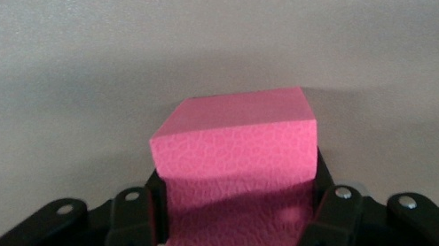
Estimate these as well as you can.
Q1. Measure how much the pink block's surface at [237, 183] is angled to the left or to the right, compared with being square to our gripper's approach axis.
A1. 0 degrees

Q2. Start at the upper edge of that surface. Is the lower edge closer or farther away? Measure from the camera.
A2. farther away

